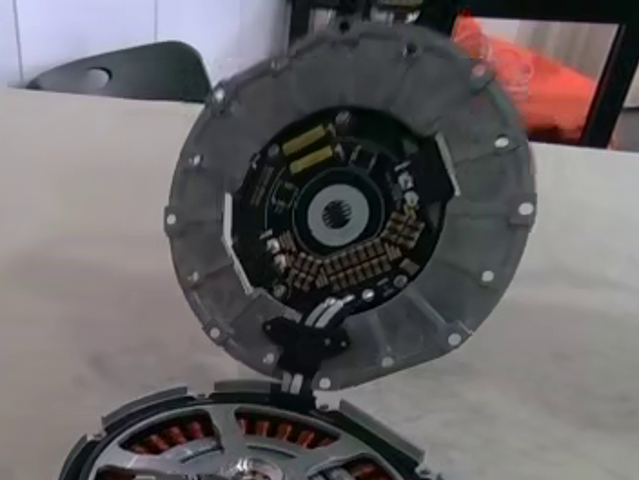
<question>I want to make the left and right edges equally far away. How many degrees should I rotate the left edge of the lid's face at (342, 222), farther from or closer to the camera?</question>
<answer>Turn it closer to the camera by 4 degrees</answer>
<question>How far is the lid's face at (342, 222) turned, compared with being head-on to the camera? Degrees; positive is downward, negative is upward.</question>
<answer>0</answer>
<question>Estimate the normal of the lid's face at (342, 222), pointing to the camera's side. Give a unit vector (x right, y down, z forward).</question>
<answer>x=-0.09, y=0.02, z=-1.00</answer>
